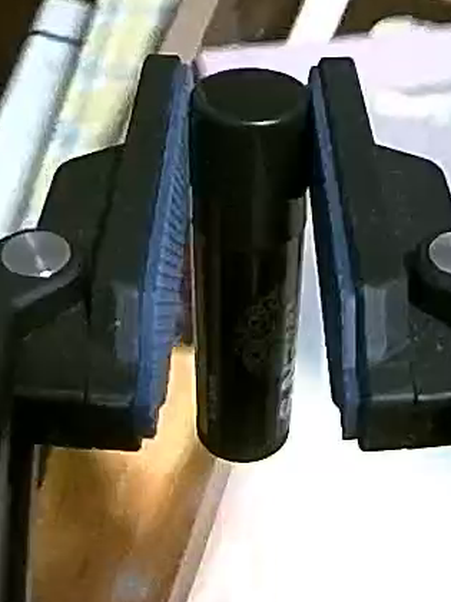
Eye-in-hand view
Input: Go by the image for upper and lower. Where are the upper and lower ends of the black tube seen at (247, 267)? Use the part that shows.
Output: (253, 70) and (241, 461)
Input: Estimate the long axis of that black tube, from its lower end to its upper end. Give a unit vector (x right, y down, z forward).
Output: [0.01, -0.73, -0.69]
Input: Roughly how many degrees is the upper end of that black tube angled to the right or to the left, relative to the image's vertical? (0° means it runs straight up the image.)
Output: right by 2°
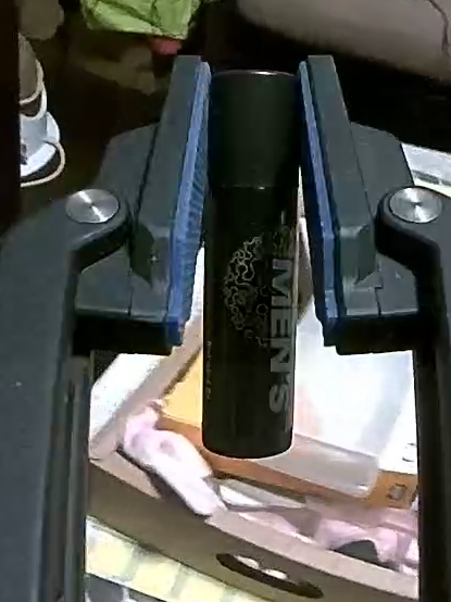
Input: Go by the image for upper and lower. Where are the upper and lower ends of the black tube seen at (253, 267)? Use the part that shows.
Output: (255, 70) and (251, 460)
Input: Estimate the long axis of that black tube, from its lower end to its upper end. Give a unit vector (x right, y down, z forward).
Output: [0.01, -0.95, -0.31]
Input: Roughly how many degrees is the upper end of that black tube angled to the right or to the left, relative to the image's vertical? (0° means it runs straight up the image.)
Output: right by 1°
